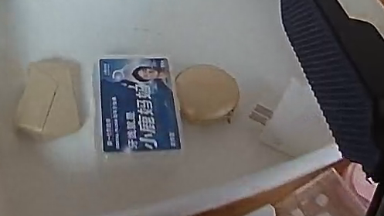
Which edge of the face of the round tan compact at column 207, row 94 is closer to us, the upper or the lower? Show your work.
Normal (right, down, forward): (0.23, -0.39, -0.89)
Result: lower
